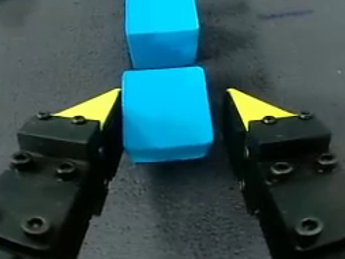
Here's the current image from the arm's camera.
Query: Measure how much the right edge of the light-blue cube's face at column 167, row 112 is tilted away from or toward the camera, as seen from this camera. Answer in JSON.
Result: {"direction": "toward", "degrees": 3}
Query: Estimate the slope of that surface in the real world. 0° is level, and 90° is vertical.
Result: 1°.
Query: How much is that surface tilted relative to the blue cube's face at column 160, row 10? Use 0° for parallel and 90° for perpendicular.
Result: 1°.
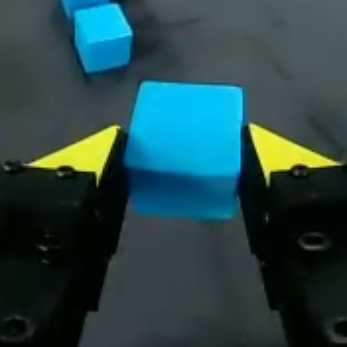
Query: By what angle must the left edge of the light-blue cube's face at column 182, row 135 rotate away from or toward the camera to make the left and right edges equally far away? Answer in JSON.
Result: {"turn": "toward", "degrees": 4}
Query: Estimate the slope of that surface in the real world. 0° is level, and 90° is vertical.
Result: 16°.
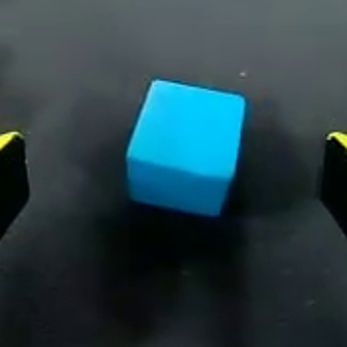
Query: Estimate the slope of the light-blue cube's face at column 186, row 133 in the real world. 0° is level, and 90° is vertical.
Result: 1°.
